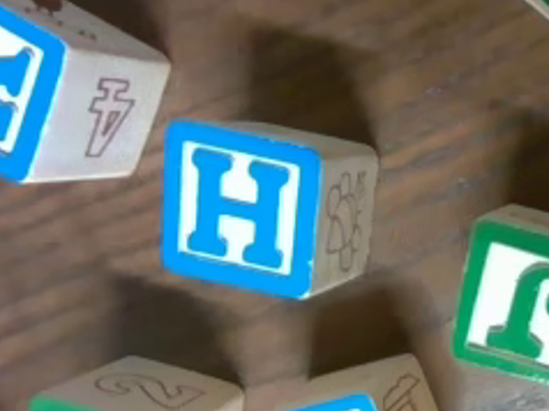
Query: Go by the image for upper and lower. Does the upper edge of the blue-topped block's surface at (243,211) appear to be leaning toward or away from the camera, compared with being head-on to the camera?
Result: toward
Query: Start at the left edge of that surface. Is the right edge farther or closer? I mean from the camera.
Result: closer
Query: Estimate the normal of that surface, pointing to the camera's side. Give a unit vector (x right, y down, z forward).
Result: [-0.45, 0.11, -0.88]
